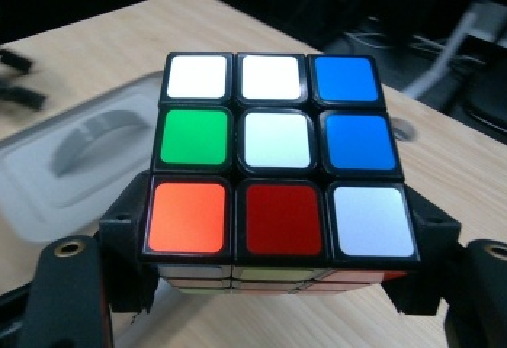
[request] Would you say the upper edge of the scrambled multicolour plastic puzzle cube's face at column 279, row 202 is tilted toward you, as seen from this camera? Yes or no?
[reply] No
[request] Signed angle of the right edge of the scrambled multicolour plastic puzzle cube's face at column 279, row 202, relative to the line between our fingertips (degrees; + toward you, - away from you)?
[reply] 0
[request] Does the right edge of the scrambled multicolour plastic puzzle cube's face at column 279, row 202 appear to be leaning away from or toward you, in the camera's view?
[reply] Away from me
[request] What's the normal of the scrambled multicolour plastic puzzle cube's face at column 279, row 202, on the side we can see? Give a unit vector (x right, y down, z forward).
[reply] x=0.07, y=-0.42, z=-0.91
